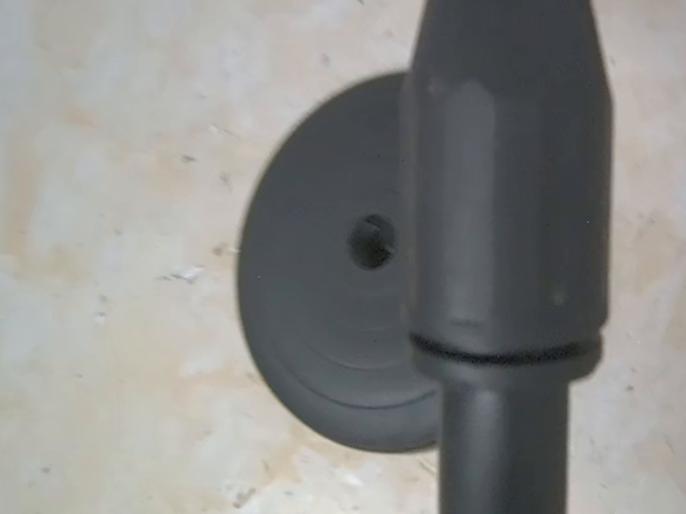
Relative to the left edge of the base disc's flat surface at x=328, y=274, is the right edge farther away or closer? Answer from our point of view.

Closer.

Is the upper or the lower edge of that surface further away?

Upper.

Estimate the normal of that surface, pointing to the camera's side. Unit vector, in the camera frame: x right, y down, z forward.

x=-0.52, y=-0.18, z=-0.83

